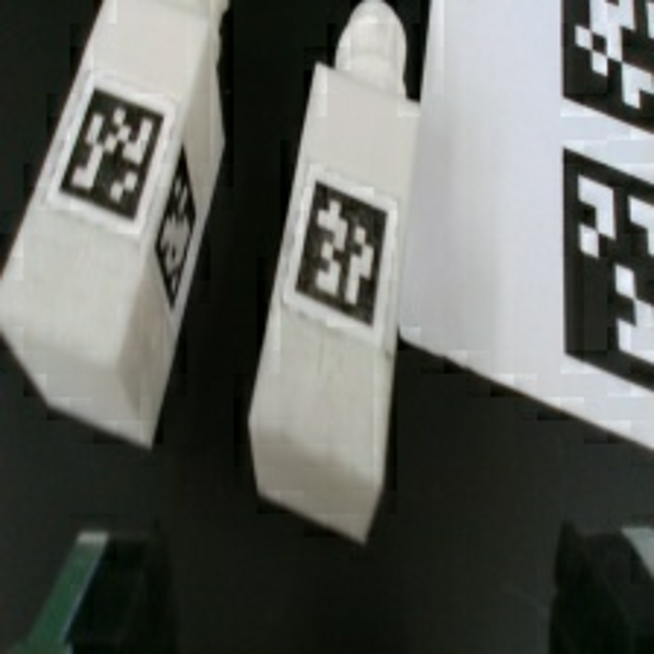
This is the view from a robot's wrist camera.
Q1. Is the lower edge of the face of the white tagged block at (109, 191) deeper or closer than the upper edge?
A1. closer

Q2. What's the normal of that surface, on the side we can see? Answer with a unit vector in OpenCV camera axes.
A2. x=0.07, y=-0.45, z=-0.89

